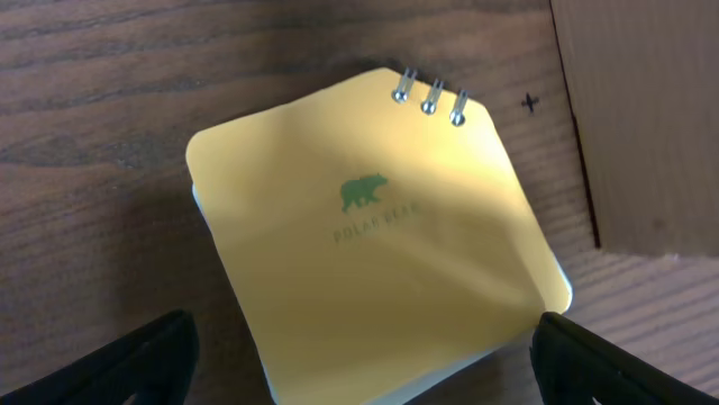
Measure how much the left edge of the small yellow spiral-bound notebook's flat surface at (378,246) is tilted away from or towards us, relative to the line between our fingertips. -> Towards us by 1 degree
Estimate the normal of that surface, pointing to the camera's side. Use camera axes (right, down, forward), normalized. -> [0.02, -0.15, -0.99]
